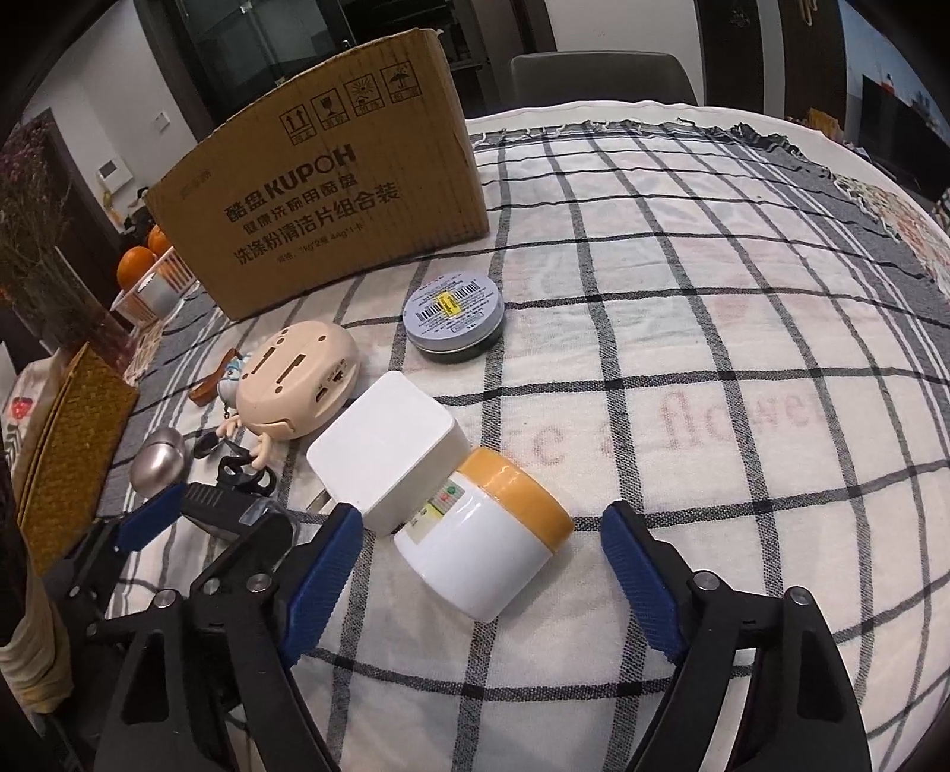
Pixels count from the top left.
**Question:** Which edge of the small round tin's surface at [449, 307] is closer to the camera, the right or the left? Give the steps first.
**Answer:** Normal (right, down, forward): (-0.23, -0.55, -0.80)
Result: Right

